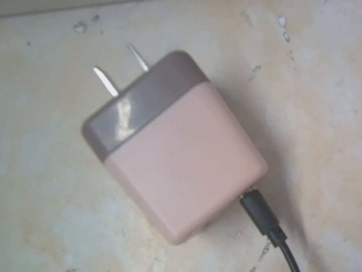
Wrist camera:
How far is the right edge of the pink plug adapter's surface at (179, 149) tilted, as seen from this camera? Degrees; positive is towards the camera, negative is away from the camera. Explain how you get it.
Normal (right, down, forward): (-0.27, -0.10, -0.96)
Result: 16
